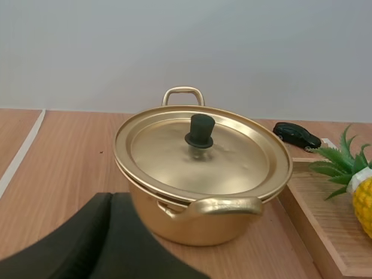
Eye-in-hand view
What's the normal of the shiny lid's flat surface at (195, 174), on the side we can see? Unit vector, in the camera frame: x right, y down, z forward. [0.10, -0.85, -0.52]
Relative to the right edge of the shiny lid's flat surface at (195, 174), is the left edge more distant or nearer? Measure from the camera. Nearer.
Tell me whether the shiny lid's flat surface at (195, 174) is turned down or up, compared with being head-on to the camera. Up.
